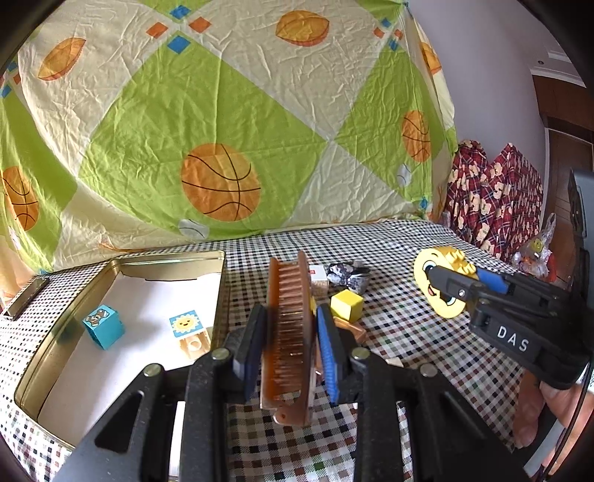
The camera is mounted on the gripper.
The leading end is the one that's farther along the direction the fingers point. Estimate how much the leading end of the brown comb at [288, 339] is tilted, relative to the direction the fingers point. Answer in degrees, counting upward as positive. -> 39
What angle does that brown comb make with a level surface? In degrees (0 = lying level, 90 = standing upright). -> 29°
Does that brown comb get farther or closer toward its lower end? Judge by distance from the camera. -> Closer
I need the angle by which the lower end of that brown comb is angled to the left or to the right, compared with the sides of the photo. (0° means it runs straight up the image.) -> Left by 2°
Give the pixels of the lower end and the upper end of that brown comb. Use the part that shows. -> [284, 425] and [292, 251]
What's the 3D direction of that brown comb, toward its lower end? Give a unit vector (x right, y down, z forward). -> [-0.02, 0.77, -0.63]
